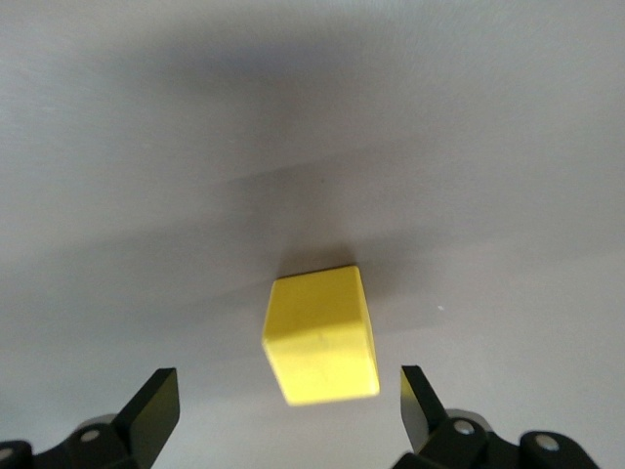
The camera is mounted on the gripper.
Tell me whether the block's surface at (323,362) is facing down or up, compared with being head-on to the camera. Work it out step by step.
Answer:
Normal (right, down, forward): [-0.06, 0.46, -0.88]
Result: down
